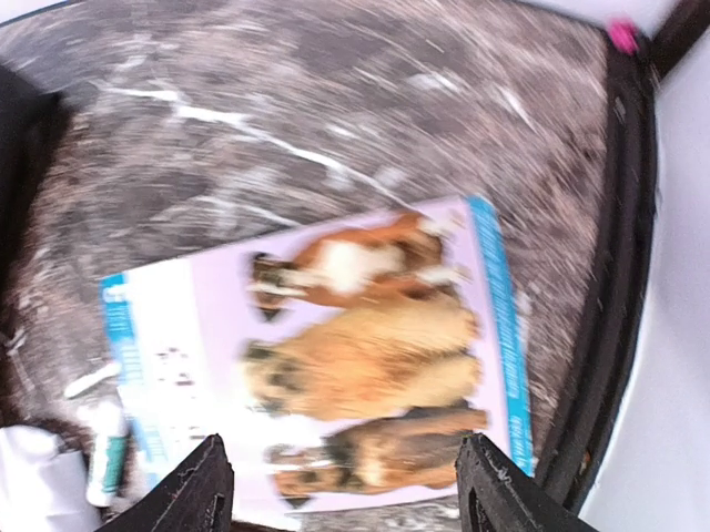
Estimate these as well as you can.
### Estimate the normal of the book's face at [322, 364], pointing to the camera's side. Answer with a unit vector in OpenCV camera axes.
(-0.10, -0.06, -0.99)

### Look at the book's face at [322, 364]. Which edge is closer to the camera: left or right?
The right edge

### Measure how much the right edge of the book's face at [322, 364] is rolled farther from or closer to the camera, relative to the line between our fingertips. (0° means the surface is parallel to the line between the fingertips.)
7 deg closer to the camera

